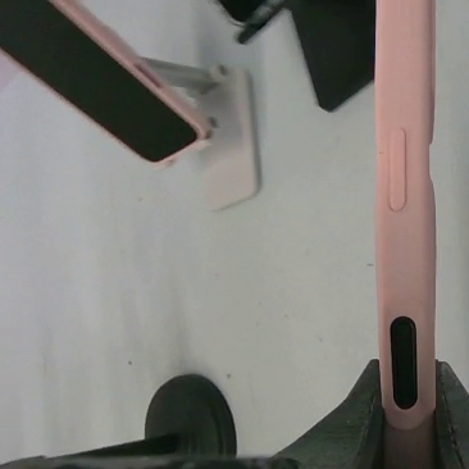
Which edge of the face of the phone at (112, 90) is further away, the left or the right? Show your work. Normal (right, down, forward): (-0.32, 0.79, -0.52)
Result: Left
